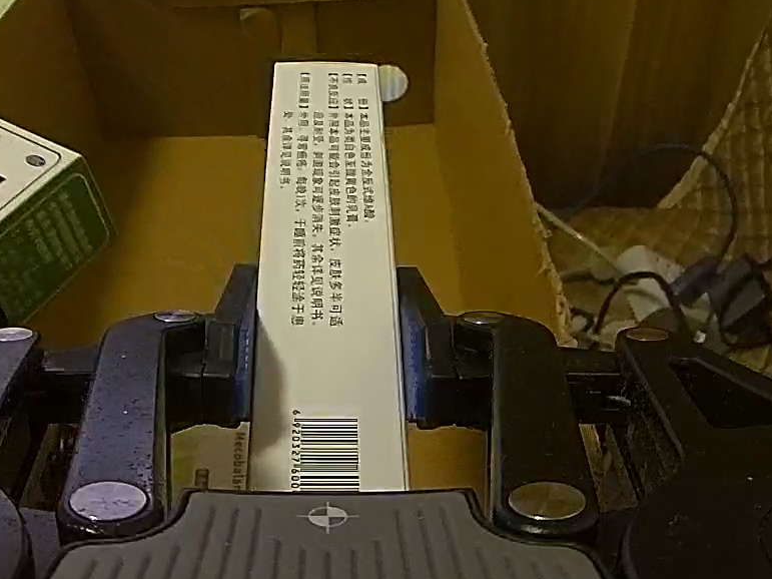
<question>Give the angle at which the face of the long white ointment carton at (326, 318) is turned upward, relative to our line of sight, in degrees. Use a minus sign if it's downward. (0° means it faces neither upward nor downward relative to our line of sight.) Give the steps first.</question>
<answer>Normal (right, down, forward): (0.03, -0.56, -0.83)
Result: 32</answer>
